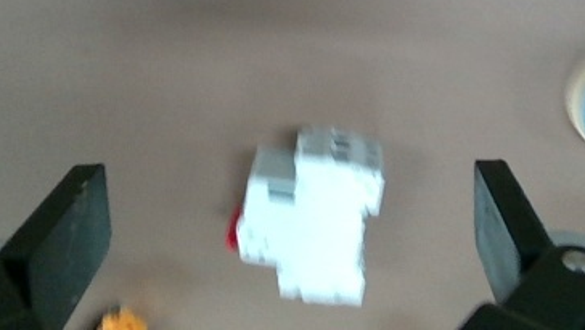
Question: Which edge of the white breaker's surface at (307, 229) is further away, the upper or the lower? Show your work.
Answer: Normal (right, down, forward): x=-0.09, y=0.48, z=-0.87
Result: Lower.

